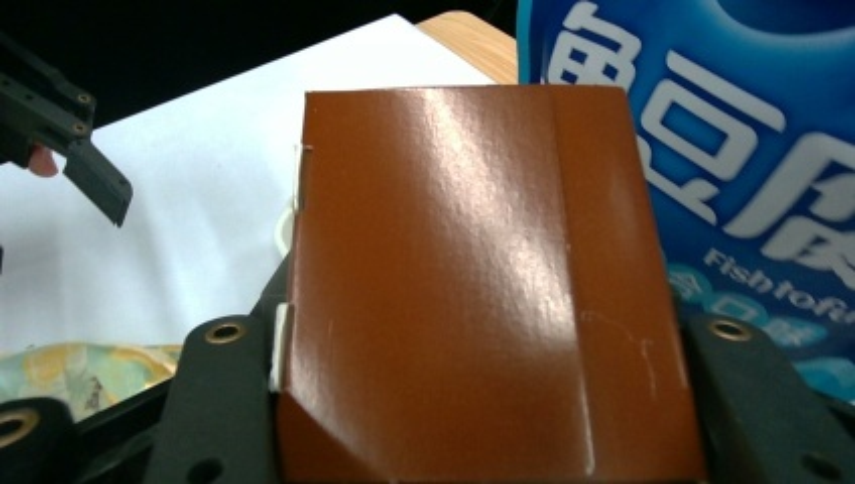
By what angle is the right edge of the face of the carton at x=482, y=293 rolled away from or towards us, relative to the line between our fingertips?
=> 1 degree towards us
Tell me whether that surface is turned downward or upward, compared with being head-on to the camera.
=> upward
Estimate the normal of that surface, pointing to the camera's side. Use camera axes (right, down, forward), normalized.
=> [0.00, -0.38, -0.92]
